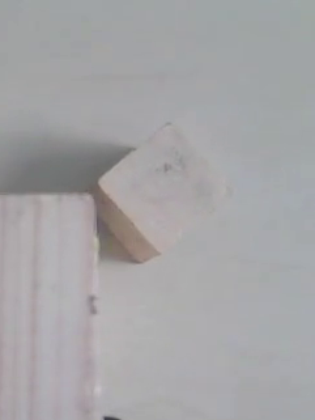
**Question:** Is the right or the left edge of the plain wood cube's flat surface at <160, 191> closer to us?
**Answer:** Left.

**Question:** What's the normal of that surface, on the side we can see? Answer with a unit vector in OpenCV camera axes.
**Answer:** [0.25, -0.19, -0.95]

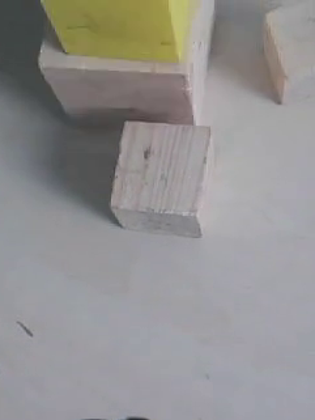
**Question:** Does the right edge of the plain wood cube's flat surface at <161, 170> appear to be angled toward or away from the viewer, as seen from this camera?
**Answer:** Toward.

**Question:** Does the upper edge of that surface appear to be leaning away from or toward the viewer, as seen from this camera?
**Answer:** Away.

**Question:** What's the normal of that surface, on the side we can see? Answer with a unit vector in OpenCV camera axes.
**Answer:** [-0.14, -0.27, -0.95]

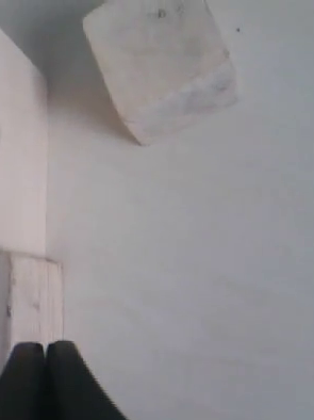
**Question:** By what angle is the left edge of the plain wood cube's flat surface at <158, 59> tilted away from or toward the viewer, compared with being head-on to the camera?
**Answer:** 11° away.

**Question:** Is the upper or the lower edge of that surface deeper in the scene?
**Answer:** Upper.

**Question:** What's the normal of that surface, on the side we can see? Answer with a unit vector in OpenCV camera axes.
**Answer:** [-0.16, -0.14, -0.98]

